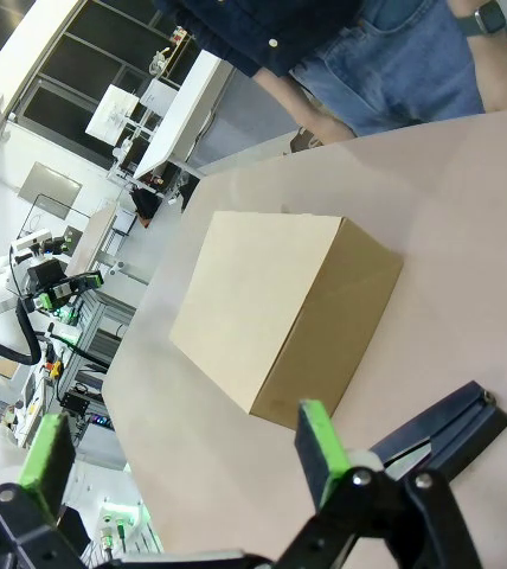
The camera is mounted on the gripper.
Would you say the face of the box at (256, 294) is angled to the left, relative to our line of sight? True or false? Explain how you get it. Normal (right, down, forward): (-0.77, -0.44, -0.47)
Result: True
